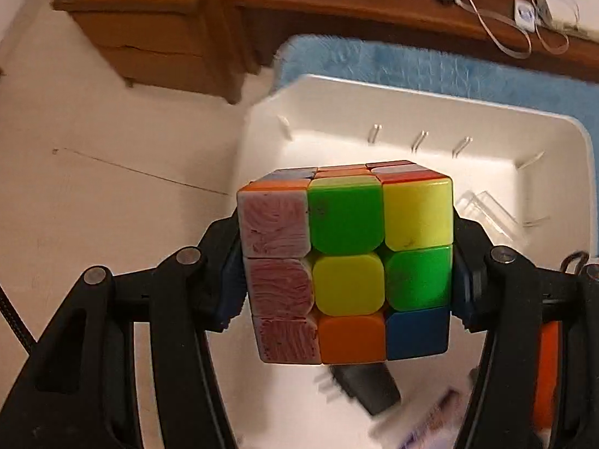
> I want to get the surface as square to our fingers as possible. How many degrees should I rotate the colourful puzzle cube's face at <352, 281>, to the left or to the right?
0 degrees.
